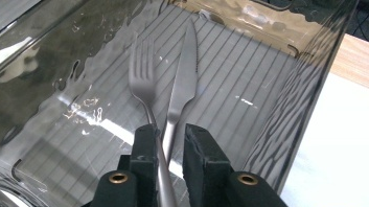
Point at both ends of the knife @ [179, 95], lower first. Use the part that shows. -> [162, 163] and [199, 20]
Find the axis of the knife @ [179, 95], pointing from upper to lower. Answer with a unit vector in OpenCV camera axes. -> (-0.19, 0.82, -0.54)
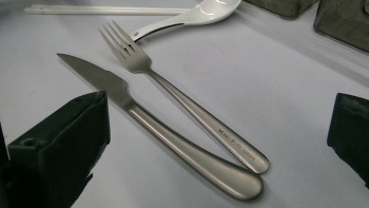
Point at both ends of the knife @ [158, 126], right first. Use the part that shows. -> [255, 203] and [61, 49]
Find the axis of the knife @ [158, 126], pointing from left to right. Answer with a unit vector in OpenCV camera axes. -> (0.72, 0.48, -0.50)
